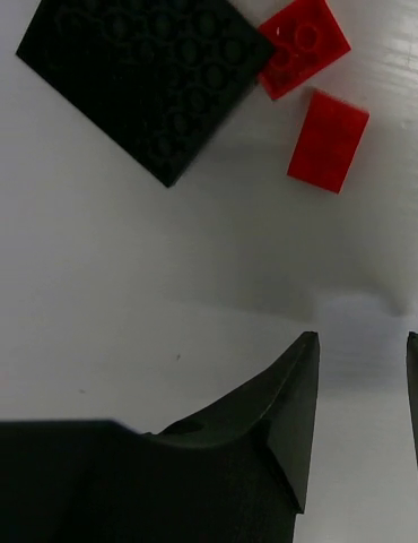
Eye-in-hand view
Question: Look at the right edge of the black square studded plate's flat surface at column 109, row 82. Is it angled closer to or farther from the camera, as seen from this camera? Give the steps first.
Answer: Normal (right, down, forward): (-0.31, 0.44, -0.84)
Result: closer

